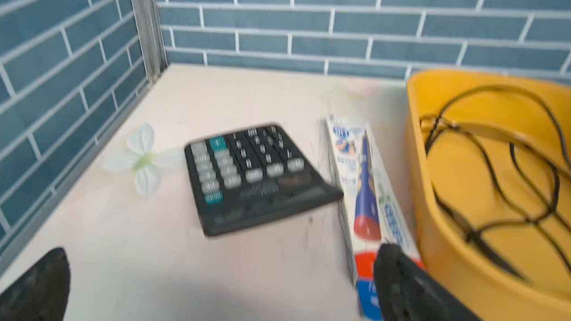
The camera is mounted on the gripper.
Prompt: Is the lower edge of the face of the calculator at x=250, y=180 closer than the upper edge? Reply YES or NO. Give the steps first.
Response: Normal (right, down, forward): [0.00, -0.80, -0.60]
Result: YES

